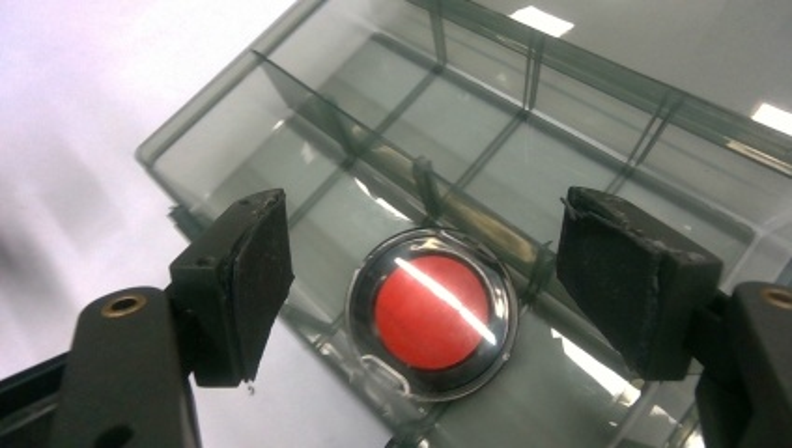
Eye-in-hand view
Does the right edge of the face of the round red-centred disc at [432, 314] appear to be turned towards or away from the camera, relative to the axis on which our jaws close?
towards the camera

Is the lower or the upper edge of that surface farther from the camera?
the upper edge

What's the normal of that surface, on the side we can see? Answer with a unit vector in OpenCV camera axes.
x=-0.16, y=-0.42, z=-0.90

